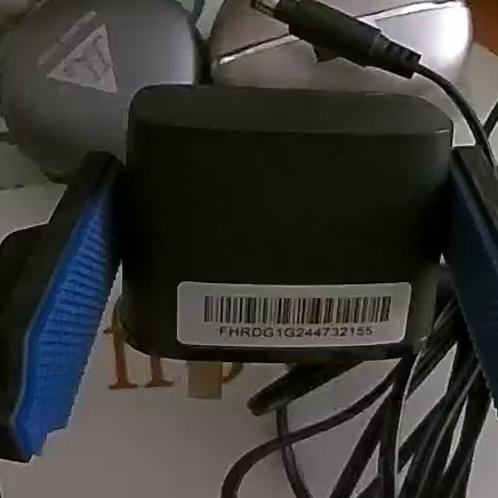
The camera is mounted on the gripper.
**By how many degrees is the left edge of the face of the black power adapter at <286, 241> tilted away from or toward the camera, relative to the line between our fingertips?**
3° toward the camera.

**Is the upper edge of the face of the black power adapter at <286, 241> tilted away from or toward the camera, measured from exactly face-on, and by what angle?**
13° toward the camera.

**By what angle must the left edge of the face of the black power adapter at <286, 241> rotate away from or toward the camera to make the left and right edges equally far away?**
Turn it 4° away from the camera.

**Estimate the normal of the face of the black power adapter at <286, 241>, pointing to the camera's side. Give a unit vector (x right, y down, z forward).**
(0.01, 0.23, -0.97)

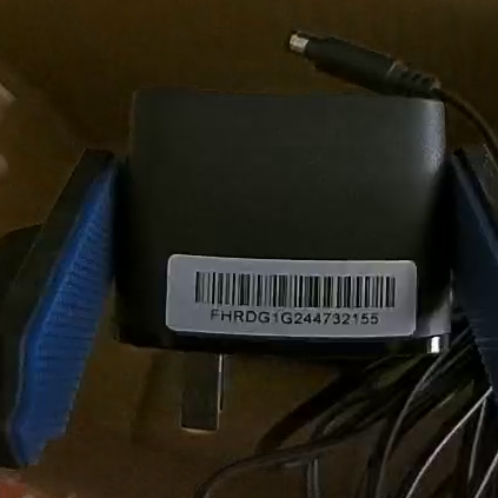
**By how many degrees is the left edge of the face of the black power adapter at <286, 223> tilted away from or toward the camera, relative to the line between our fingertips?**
1° toward the camera.

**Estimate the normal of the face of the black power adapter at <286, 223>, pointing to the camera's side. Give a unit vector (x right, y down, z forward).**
(-0.03, -0.03, -1.00)

